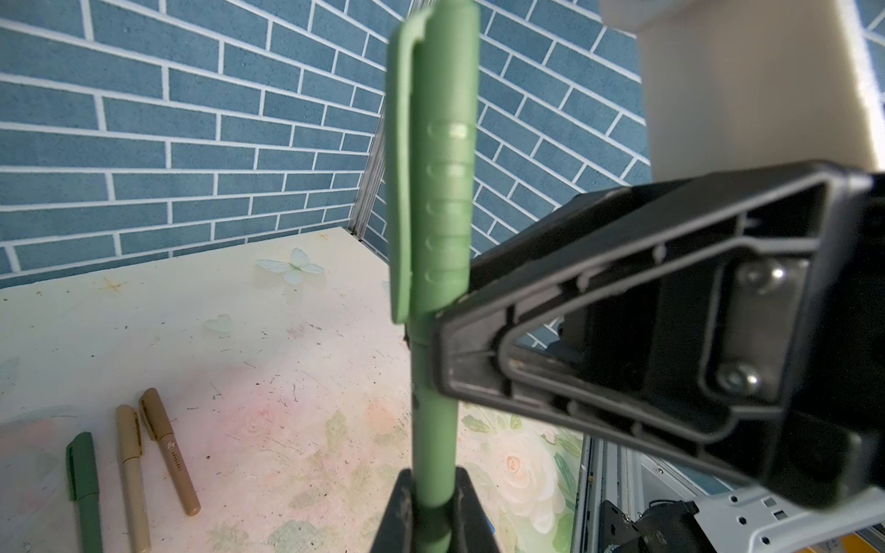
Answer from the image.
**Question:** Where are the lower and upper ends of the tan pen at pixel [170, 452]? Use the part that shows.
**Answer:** [196, 514] and [144, 390]

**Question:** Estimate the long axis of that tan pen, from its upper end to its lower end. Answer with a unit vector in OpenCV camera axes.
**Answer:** x=0.67, y=0.63, z=-0.38

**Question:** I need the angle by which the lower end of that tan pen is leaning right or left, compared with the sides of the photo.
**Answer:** 23 degrees right

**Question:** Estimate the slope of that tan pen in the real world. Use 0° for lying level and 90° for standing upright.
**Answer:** 1 degree

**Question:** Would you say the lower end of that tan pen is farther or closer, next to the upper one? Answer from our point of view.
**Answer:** closer

